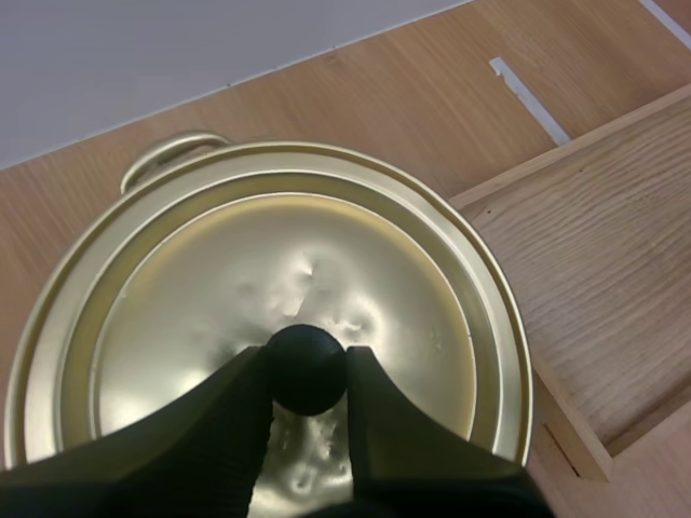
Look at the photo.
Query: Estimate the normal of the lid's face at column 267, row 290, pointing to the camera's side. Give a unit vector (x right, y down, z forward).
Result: x=0.16, y=-0.18, z=-0.97
